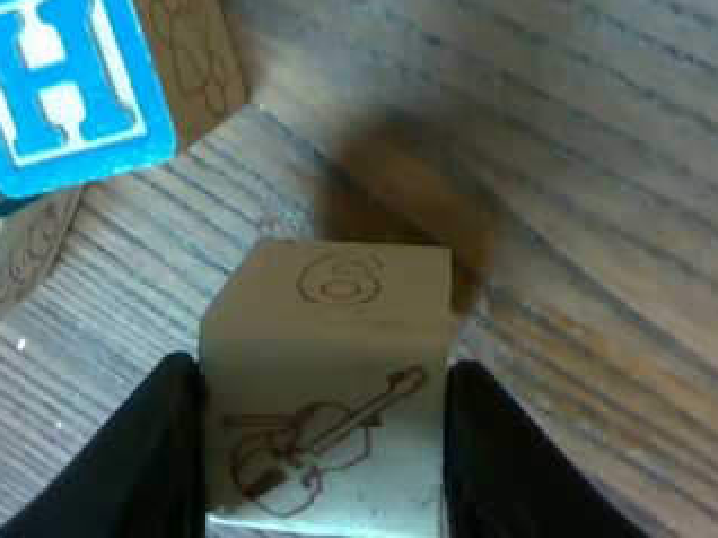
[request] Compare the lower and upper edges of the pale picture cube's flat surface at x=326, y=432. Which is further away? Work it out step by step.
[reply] Normal (right, down, forward): x=-0.04, y=0.33, z=-0.94
Result: the lower edge
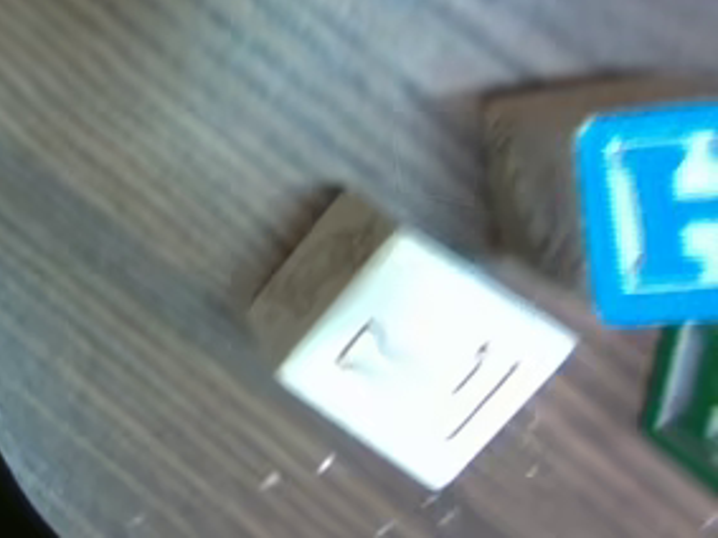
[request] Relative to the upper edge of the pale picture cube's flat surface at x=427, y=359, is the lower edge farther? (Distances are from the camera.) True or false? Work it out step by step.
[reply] Normal (right, down, forward): x=0.26, y=0.30, z=-0.92
Result: true
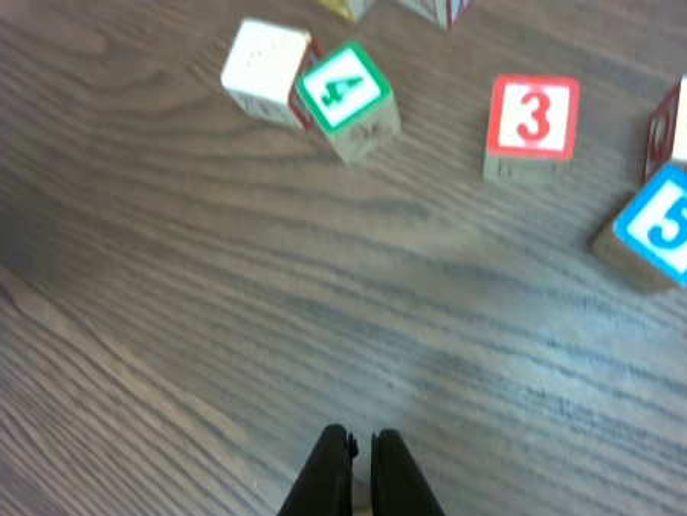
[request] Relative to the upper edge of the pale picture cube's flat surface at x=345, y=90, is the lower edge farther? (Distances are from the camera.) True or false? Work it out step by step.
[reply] Normal (right, down, forward): x=-0.23, y=-0.17, z=-0.96
Result: false
